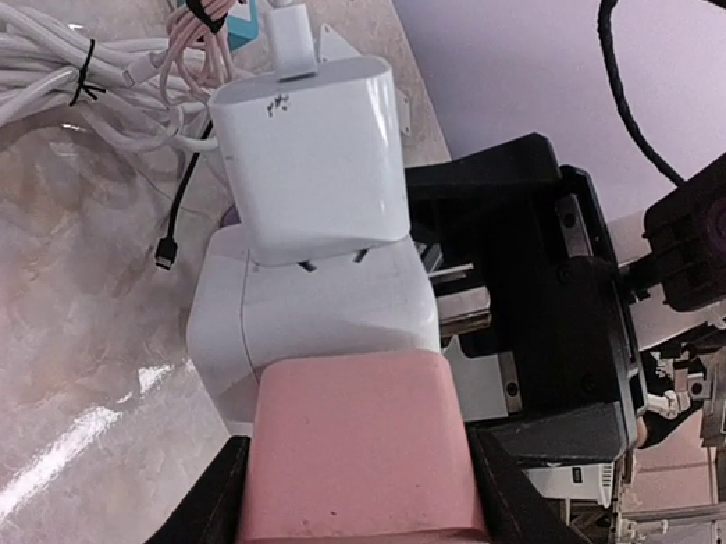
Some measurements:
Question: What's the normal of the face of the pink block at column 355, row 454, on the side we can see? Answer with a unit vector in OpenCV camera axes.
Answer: (-0.10, -0.81, -0.57)

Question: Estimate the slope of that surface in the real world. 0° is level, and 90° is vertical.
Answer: 72 degrees

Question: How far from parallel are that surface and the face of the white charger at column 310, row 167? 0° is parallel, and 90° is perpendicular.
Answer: 88 degrees

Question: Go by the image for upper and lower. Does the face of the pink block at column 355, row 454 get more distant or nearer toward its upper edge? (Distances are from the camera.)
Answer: more distant

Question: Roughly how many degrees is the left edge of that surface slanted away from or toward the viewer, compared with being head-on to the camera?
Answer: away from the viewer by 7 degrees

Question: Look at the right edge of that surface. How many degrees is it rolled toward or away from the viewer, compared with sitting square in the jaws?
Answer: toward the viewer by 5 degrees

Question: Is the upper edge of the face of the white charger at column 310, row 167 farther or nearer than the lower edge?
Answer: nearer

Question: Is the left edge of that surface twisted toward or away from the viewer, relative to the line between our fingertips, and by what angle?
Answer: toward the viewer by 3 degrees

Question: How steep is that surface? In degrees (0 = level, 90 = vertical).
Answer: 64 degrees

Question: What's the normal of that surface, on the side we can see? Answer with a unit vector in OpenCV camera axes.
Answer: (0.08, 0.53, -0.84)

